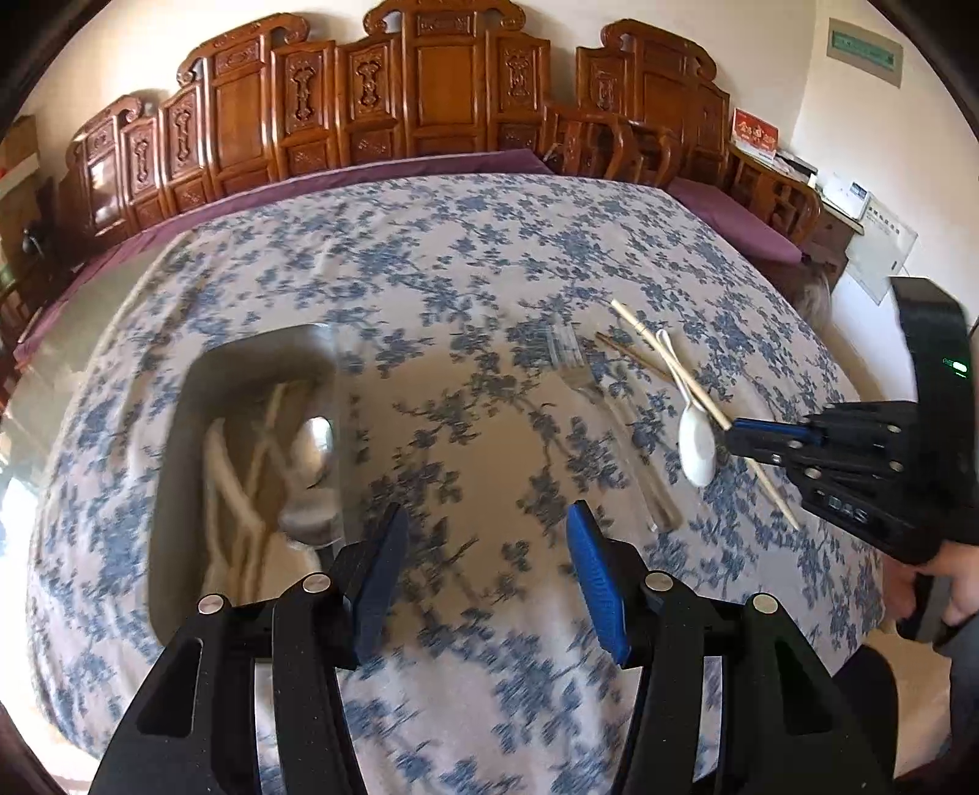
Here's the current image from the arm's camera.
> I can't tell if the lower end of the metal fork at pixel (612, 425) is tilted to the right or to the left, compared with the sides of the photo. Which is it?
Right
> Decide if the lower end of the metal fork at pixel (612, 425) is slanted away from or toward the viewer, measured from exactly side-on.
Toward
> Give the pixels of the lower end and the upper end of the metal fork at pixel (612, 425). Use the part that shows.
(671, 529) and (547, 324)
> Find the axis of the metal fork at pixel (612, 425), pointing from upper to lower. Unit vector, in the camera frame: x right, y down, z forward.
x=0.34, y=0.74, z=-0.58
